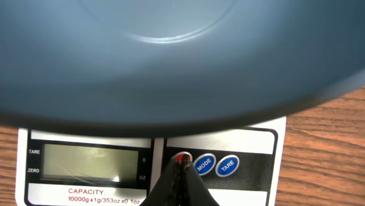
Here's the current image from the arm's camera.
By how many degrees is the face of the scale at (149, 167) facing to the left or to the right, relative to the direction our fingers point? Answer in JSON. {"direction": "right", "degrees": 5}
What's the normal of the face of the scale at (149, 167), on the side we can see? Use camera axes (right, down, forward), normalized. x=0.08, y=0.05, z=-1.00
